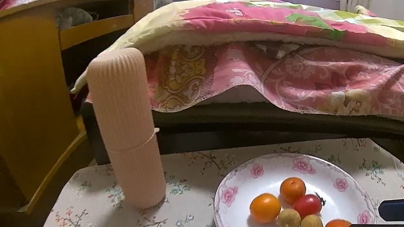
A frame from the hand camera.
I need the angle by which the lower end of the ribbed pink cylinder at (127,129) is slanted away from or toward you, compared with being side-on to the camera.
29° away from me
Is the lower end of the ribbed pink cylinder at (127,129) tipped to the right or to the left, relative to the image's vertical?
To the right
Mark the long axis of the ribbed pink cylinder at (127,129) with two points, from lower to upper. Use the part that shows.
(150,206) and (112,50)
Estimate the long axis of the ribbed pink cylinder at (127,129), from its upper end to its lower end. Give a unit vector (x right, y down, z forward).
[0.06, 0.90, 0.44]
